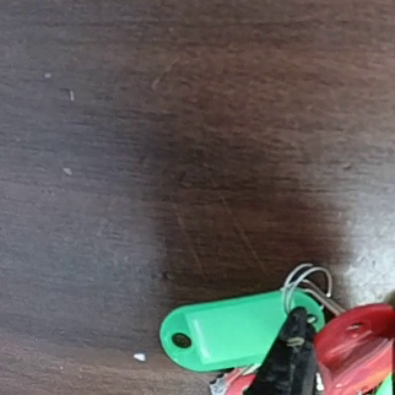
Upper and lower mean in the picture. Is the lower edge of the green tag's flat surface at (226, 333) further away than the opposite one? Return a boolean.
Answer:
True
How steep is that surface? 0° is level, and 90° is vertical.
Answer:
1 degree
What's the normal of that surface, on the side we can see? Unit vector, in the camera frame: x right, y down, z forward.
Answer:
[-0.12, 0.23, -0.97]
